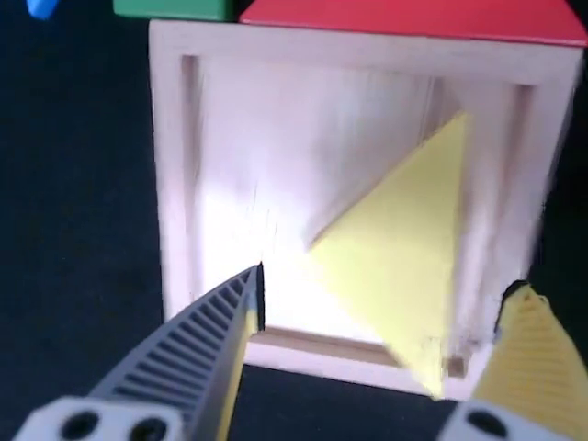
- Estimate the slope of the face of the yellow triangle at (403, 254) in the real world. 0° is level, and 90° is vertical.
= 2°
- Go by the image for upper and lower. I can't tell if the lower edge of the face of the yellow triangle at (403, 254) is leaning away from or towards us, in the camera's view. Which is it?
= Away
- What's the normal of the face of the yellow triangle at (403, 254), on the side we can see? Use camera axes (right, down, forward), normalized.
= (-0.21, 0.32, -0.92)
